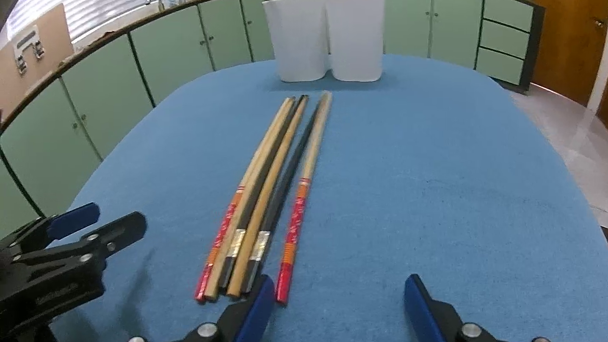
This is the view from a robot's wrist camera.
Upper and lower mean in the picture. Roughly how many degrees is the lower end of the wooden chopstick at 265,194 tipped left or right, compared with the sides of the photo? 21° left.
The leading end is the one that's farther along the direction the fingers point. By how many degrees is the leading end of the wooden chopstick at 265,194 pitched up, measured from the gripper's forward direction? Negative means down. 36
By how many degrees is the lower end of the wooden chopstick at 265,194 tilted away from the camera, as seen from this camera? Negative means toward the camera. -49
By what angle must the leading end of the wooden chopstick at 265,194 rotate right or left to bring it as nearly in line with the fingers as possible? Turn it 6° left.
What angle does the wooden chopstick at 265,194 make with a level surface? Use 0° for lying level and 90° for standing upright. 1°.
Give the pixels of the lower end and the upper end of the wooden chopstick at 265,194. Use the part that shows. 231,296 and 307,96
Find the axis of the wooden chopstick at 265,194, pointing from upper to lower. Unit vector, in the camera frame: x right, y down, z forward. (-0.18, 0.65, -0.74)
